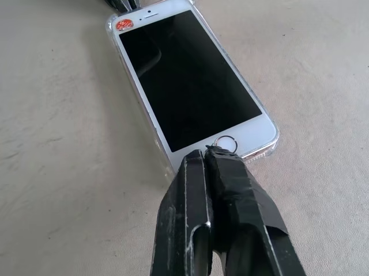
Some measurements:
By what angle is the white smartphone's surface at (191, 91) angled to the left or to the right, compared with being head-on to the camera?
0°.
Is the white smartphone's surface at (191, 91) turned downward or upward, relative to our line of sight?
Upward.
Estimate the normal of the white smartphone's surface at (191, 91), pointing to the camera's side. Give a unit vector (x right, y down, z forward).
[-0.03, -0.41, -0.91]
